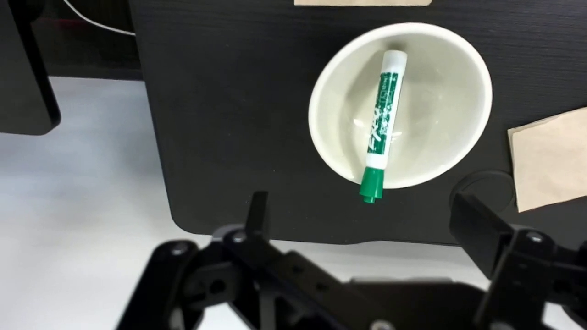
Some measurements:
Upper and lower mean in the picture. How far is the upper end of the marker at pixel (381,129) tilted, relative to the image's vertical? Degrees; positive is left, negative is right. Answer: -10
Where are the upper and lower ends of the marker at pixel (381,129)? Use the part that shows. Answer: (395,50) and (369,203)
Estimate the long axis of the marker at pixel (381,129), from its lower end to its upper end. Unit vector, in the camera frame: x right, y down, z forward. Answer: x=0.14, y=-0.98, z=-0.12
